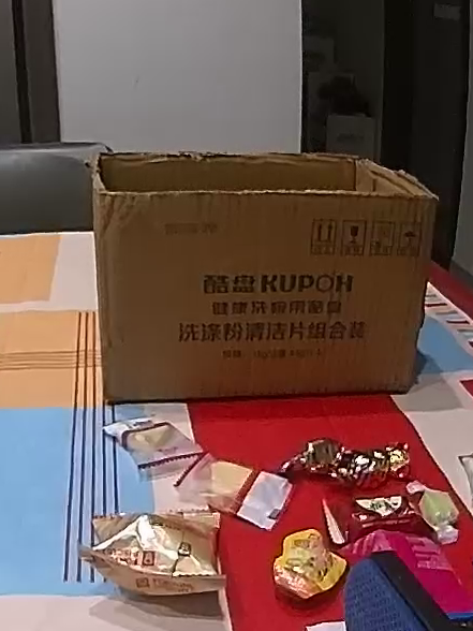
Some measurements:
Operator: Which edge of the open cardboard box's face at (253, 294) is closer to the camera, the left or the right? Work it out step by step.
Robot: Normal (right, down, forward): [0.18, 0.42, -0.89]
Result: Left.
